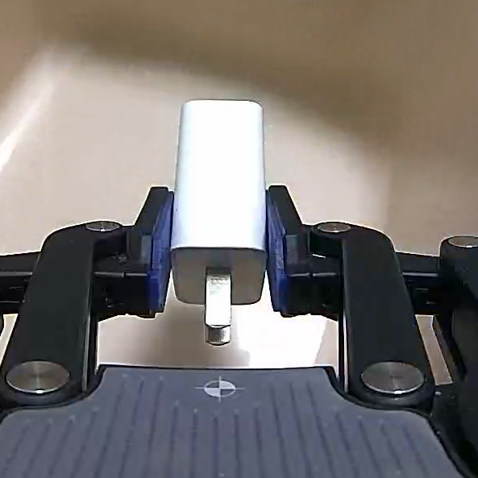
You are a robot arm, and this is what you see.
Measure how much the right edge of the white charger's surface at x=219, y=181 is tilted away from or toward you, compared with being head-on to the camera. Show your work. Normal (right, down, forward): x=0.03, y=-0.57, z=-0.82
Result: Away by 1°
